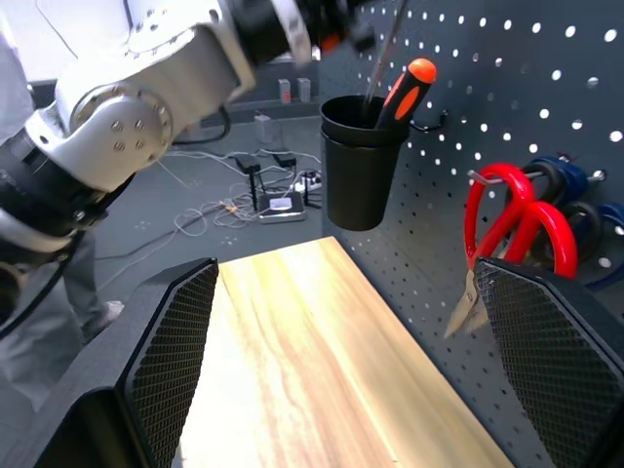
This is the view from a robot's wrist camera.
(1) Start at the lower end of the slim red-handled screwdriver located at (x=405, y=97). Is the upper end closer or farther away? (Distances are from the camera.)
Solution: Closer.
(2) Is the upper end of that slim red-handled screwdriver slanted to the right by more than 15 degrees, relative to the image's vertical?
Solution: Yes.
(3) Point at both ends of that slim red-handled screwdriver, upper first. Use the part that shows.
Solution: (x=430, y=61) and (x=382, y=131)
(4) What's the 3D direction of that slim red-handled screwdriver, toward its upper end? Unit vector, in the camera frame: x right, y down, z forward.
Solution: [0.44, -0.64, -0.63]
